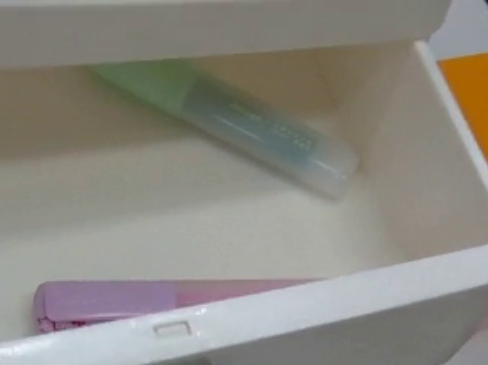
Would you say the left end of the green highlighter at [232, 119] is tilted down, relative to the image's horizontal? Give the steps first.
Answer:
Ends: left [97, 52]; right [351, 178]
Result: nope
